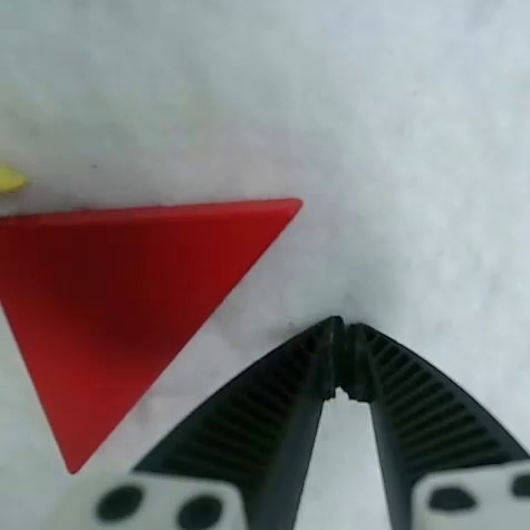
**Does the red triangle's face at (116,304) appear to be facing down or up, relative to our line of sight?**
down

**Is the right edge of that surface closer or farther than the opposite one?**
closer

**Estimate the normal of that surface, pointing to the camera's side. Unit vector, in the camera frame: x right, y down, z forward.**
(-0.19, 0.42, -0.89)

